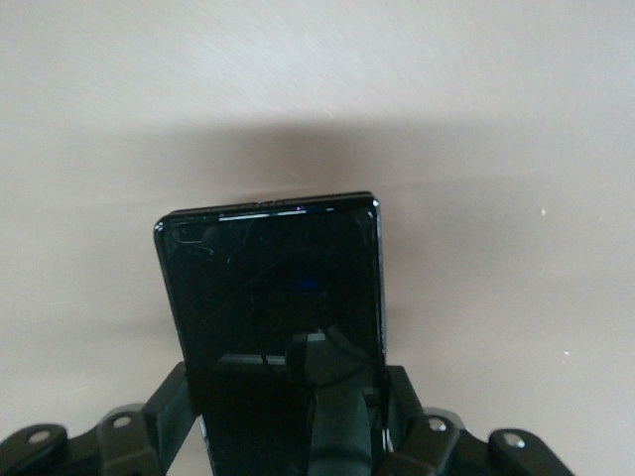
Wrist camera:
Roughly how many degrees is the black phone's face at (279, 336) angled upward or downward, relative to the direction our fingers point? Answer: Down by 10°.
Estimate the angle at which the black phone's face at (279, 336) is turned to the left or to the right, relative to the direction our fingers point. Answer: Left by 2°.
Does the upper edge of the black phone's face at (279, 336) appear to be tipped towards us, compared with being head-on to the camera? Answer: Yep.
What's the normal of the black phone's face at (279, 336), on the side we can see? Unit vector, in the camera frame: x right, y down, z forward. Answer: (-0.04, 0.28, -0.96)
